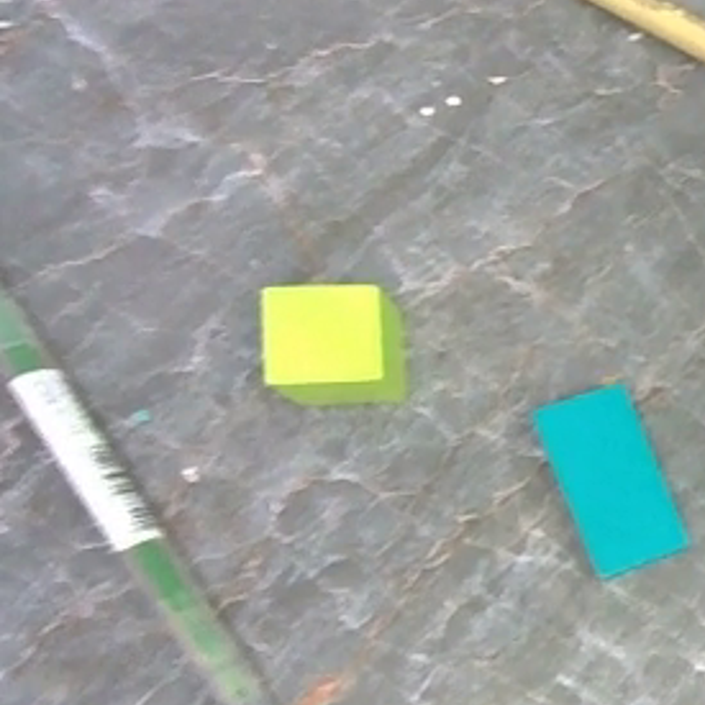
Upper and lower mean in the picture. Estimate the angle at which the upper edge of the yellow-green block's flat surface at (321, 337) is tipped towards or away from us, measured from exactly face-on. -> away by 14°
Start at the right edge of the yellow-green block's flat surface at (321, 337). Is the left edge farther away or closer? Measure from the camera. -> farther away
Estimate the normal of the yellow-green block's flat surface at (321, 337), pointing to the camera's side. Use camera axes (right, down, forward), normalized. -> [-0.25, -0.23, -0.94]
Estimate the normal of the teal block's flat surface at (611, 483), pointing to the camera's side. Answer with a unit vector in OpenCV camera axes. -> [-0.25, -0.24, -0.94]
